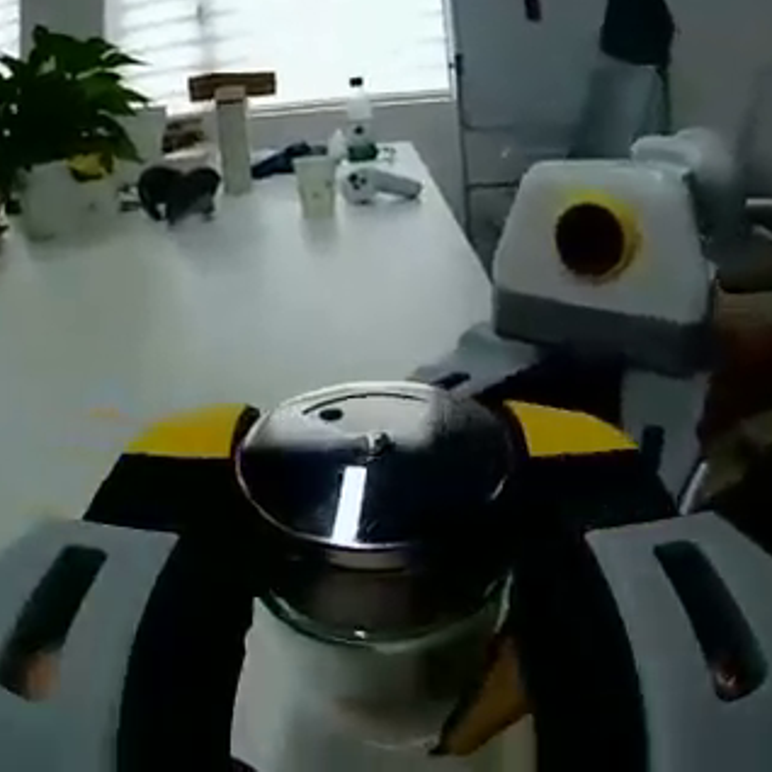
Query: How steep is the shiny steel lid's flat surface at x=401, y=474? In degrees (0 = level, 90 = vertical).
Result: 13°
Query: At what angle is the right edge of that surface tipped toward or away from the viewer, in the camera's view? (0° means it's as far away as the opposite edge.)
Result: 1° toward
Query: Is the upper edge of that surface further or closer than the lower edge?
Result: Further
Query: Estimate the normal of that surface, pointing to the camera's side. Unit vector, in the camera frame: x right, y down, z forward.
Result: [-0.03, -0.70, -0.71]
